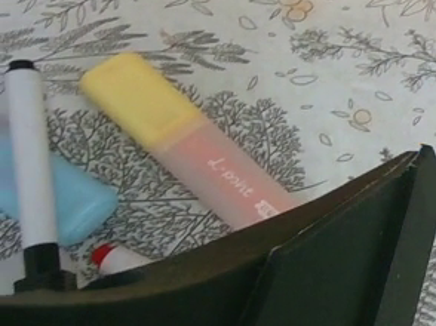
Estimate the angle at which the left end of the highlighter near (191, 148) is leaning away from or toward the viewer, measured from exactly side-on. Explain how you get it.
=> Ends: left (102, 62); right (271, 225)
Axis, right to left (right, down, forward): (-0.63, -0.71, 0.31)
Result: 20° away from the viewer
